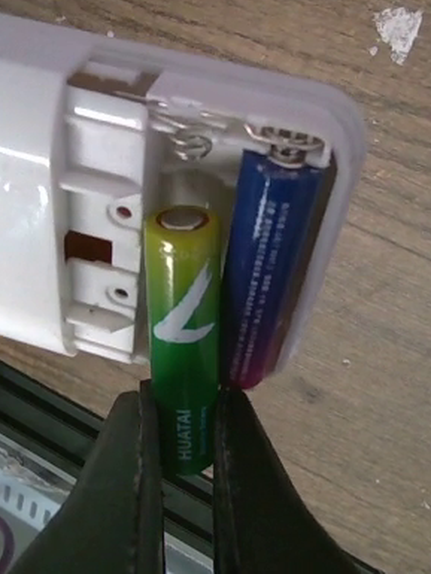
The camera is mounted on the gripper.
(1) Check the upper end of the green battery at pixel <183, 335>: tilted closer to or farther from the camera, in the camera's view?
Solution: Closer.
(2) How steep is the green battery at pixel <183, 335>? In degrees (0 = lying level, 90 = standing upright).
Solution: 6°.
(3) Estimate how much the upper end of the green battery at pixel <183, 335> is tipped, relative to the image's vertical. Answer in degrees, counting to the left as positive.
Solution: 0
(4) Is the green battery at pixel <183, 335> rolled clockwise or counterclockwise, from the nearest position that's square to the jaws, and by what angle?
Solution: 1° CW.
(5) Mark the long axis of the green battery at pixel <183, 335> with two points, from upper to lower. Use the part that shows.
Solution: <183, 206> and <183, 474>
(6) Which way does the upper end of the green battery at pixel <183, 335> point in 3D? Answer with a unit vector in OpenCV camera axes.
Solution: [0.03, -0.82, -0.57]
